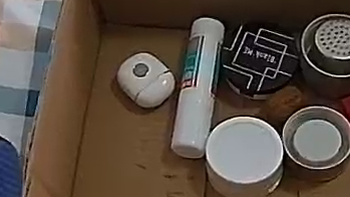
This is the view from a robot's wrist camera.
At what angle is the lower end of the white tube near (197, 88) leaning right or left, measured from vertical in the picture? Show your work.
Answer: Ends: lower (188, 158); upper (207, 17)
Result: 8° left
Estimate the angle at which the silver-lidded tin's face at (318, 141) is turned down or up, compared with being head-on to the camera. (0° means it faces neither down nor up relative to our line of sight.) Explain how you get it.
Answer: Normal (right, down, forward): [-0.09, -0.48, -0.87]
Result: 25° up
